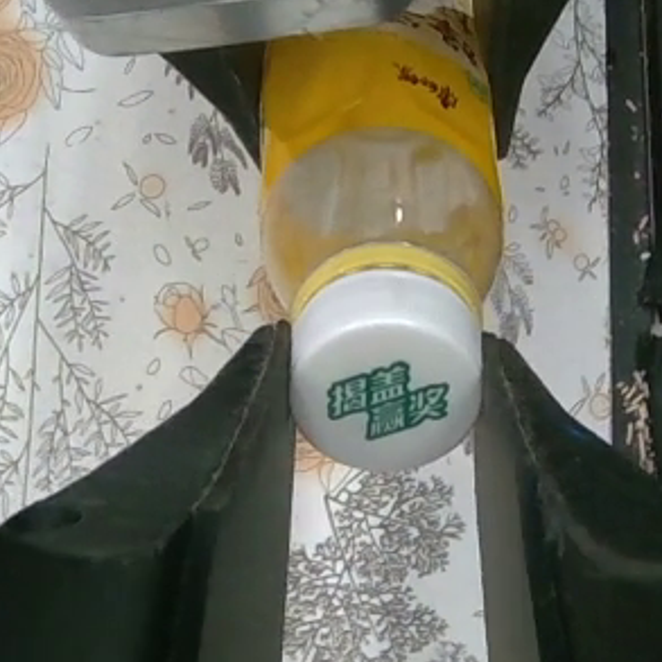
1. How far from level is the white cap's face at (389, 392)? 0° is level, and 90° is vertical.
36 deg
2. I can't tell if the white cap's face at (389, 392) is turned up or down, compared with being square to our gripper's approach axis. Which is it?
up
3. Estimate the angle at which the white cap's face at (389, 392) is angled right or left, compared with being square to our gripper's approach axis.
right by 3 deg
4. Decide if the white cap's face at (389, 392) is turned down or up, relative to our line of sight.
down
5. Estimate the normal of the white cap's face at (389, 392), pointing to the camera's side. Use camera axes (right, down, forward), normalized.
(-0.02, 0.47, -0.88)
